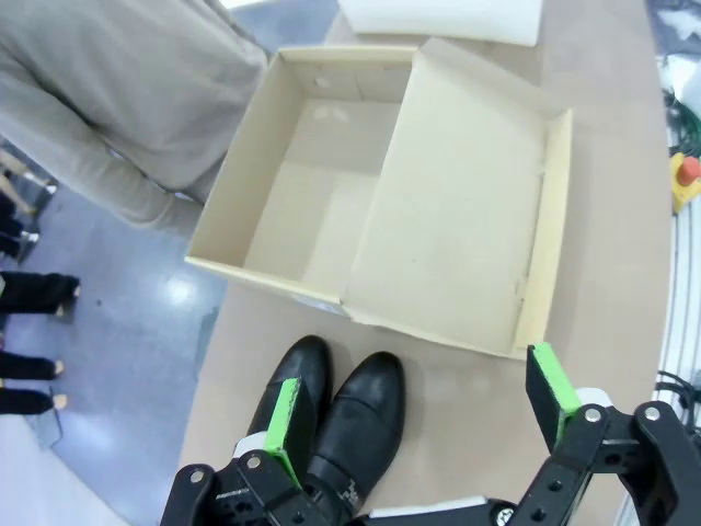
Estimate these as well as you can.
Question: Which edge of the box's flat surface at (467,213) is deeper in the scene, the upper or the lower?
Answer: The upper edge

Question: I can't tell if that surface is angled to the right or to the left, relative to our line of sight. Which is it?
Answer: To the right

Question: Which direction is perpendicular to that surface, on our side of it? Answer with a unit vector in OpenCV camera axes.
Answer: x=0.29, y=-0.11, z=-0.95

